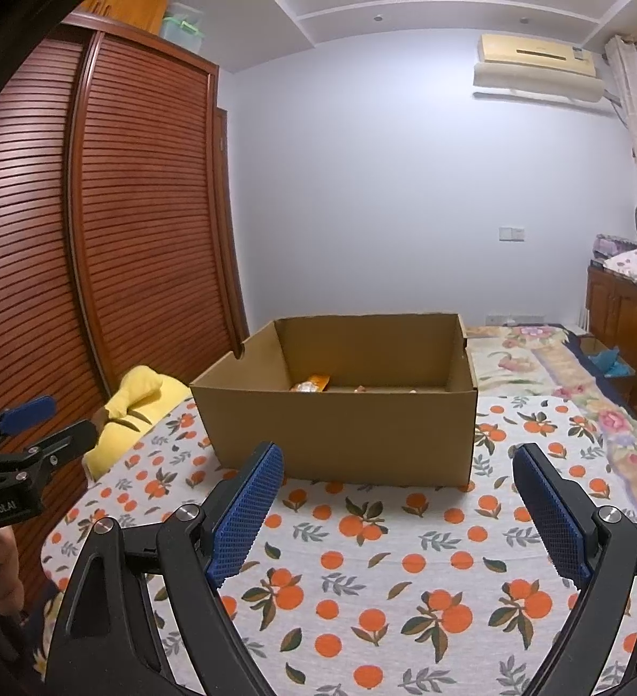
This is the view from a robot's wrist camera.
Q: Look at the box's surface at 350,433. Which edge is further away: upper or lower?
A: Lower
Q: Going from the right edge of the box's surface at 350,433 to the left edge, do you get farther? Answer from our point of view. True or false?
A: True
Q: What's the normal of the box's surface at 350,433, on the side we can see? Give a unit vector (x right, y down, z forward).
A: (-0.30, 0.43, -0.85)
